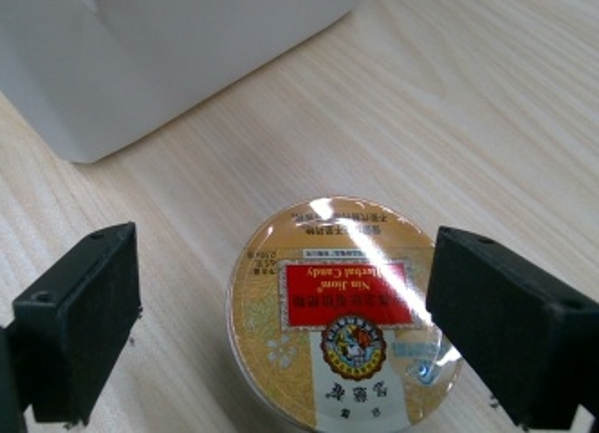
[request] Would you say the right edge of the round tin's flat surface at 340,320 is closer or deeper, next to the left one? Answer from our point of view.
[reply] Deeper
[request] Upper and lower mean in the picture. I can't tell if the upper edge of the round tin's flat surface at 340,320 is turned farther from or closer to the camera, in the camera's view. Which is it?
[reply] Farther from the camera
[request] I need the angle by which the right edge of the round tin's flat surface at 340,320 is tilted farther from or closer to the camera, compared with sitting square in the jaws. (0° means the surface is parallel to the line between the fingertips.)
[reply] Farther from the camera by 1 degree
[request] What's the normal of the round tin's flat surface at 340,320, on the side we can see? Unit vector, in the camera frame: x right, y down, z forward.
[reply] [0.15, -0.39, -0.91]
